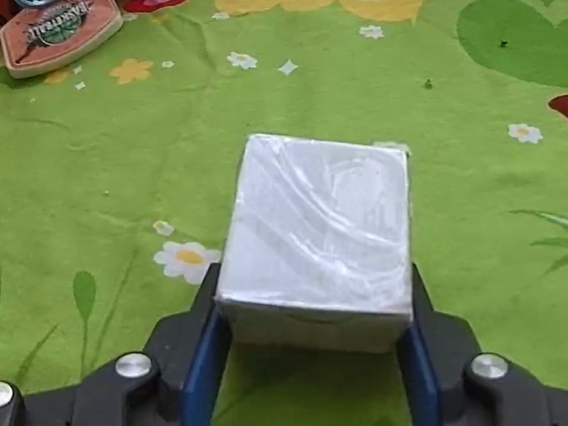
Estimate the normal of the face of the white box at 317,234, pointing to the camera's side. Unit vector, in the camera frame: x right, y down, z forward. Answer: x=-0.01, y=-0.51, z=-0.86
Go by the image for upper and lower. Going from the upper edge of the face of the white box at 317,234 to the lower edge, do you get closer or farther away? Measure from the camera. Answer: closer
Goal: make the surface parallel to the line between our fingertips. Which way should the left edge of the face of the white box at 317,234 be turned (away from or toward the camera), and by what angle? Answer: turn it away from the camera by 2°
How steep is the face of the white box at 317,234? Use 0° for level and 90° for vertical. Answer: 7°
